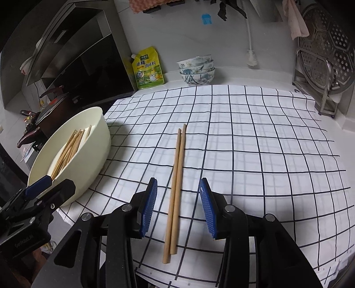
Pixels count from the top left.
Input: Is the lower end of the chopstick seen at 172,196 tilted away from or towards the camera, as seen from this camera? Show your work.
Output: Ends: lower 165,263; upper 179,128
Axis, upper to lower (right, down, forward): [-0.08, 0.71, -0.70]
Result: Towards.
